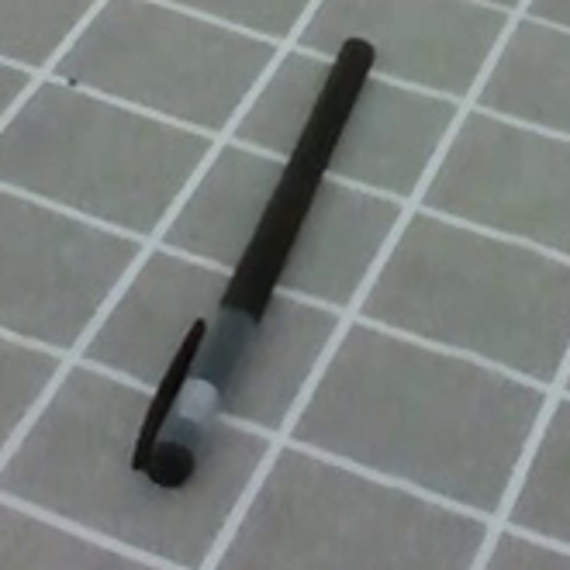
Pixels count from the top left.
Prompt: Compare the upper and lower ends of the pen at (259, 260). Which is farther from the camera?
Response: Upper.

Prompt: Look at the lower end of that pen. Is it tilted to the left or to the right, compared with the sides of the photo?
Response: Left.

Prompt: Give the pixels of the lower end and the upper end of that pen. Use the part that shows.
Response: (151, 480) and (366, 42)

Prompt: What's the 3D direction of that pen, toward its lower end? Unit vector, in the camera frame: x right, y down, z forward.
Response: x=-0.31, y=0.66, z=-0.68

